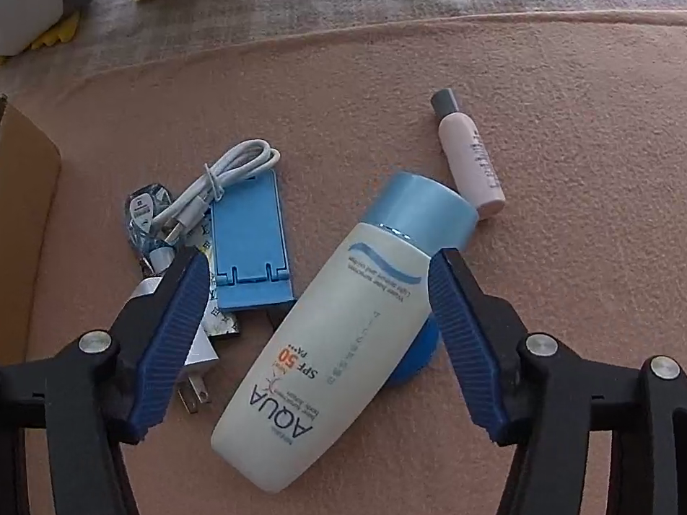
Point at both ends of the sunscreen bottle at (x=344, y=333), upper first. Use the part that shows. (x=434, y=180) and (x=243, y=476)
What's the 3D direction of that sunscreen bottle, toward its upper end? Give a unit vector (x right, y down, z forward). (0.52, -0.84, 0.15)
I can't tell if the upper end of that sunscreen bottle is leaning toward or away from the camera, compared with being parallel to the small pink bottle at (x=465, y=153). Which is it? Toward.
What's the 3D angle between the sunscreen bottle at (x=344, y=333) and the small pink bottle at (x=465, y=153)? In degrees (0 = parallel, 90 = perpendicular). 43°.
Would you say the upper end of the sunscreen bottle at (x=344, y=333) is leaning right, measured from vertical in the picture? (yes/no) Yes.
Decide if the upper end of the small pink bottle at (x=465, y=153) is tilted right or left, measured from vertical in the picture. Left.
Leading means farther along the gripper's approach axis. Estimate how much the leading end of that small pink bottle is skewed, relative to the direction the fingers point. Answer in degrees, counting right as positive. -10
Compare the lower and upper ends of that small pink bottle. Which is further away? Upper.
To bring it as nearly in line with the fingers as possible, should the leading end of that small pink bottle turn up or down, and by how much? Turn it down by 37°.
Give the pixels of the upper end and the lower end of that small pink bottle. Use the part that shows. (x=439, y=90) and (x=490, y=217)
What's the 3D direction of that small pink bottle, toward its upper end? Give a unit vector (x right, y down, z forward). (-0.17, -0.91, 0.37)
